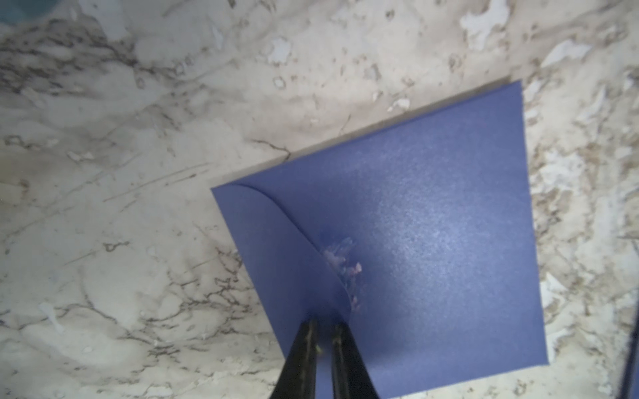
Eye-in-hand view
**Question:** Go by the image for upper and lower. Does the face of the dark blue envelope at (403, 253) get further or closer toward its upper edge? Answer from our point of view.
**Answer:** closer

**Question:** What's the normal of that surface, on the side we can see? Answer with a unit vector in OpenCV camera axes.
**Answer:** x=-0.03, y=0.19, z=-0.98

